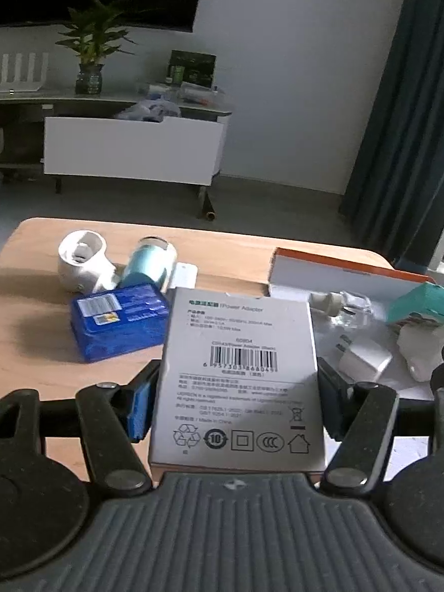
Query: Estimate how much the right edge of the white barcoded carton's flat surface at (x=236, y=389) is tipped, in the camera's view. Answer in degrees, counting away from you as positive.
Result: 7
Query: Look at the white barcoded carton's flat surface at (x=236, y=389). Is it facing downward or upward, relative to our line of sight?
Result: upward
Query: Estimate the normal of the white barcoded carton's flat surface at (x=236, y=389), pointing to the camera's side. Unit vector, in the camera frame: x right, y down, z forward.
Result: [0.08, -0.64, -0.76]
